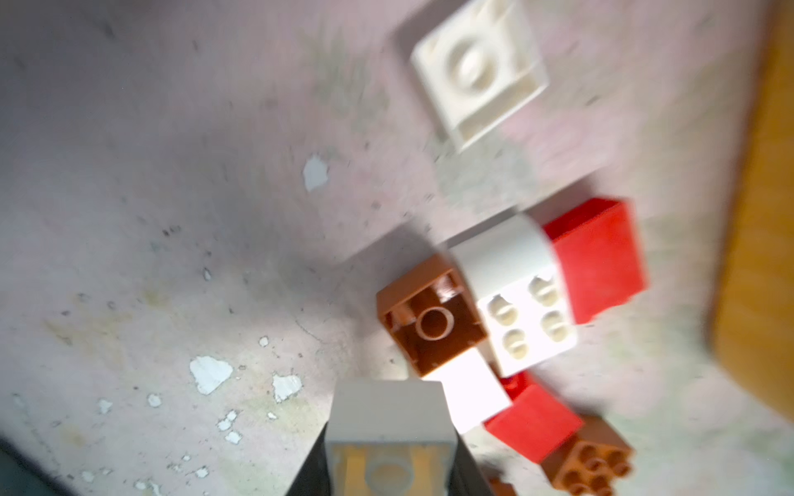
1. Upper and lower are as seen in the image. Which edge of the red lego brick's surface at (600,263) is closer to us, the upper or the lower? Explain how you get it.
Normal (right, down, forward): (0.09, 0.25, -0.96)
Result: upper
